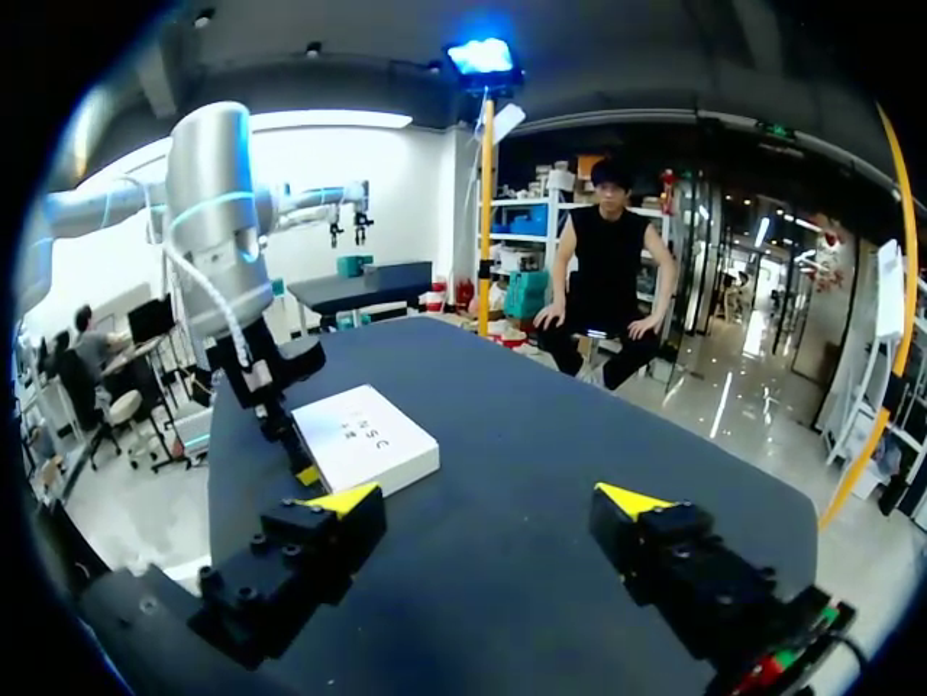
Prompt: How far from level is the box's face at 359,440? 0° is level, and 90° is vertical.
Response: 1°.

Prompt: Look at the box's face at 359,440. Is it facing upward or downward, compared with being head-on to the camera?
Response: Upward.

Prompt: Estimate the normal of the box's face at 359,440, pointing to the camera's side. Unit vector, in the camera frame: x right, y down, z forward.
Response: (0.02, -0.93, -0.37)

